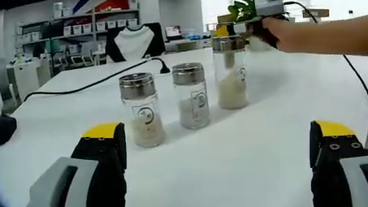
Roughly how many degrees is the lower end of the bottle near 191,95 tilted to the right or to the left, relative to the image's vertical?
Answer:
right by 9 degrees
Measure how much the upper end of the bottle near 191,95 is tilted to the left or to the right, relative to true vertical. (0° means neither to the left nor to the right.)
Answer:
left by 1 degree
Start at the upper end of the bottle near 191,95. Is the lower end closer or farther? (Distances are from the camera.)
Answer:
farther
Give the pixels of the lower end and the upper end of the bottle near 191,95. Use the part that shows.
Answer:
197,128 and 187,62
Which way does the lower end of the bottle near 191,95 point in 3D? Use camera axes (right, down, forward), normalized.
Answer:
x=0.15, y=0.94, z=0.32
